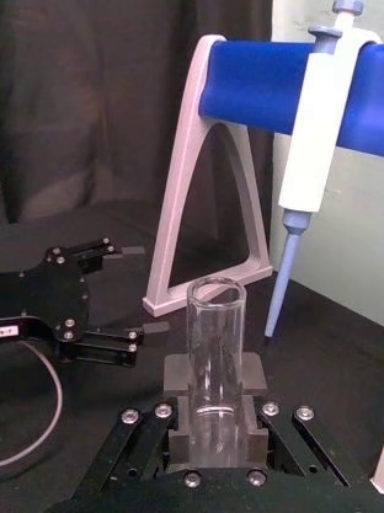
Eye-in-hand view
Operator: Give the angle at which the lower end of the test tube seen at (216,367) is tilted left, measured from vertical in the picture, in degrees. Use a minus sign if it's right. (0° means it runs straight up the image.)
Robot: 0
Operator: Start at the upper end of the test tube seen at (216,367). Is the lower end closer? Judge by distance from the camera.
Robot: No
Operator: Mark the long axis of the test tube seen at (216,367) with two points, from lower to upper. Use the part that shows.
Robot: (216,467) and (216,277)
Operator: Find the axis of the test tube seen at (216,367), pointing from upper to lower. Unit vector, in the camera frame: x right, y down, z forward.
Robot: x=0.01, y=0.95, z=0.31
